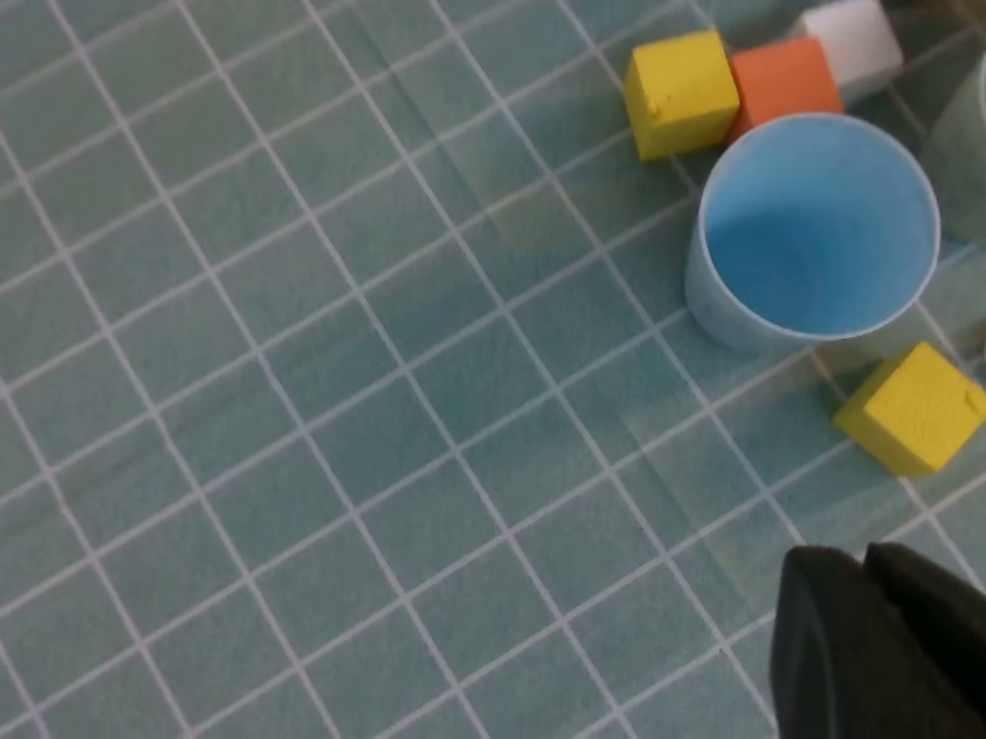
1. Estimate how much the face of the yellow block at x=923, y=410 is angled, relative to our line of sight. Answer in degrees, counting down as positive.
-10
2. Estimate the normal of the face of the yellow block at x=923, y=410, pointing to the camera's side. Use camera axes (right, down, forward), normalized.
(-0.03, -0.20, -0.98)
